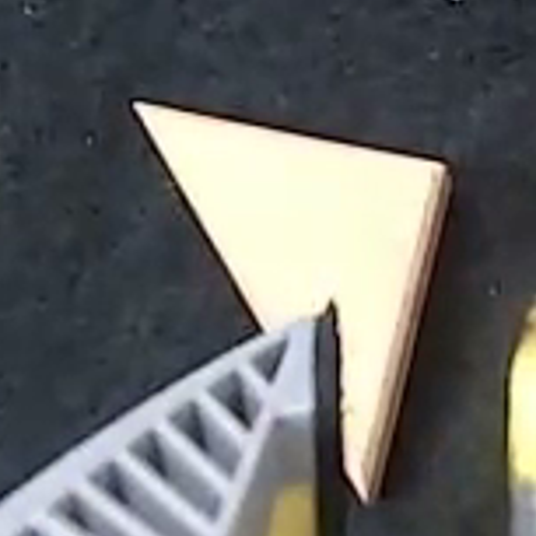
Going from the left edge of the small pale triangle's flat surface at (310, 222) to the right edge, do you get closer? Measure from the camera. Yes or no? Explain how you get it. Normal (right, down, forward): [-0.25, -0.20, -0.95]
Result: yes
